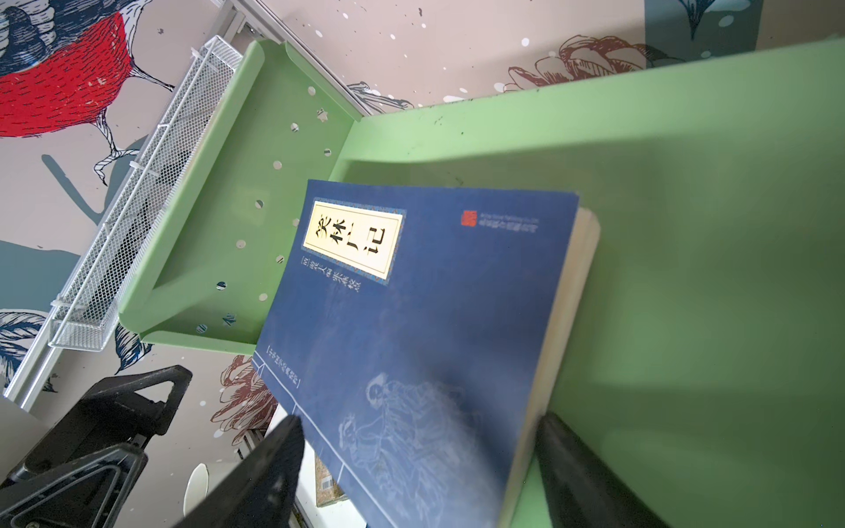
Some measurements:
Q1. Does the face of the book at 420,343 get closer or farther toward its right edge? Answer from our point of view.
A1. closer

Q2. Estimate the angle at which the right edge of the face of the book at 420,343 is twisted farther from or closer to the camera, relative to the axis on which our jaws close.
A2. 41 degrees closer

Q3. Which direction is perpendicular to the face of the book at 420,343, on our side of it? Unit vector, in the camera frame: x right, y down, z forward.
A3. x=-0.65, y=-0.22, z=-0.73

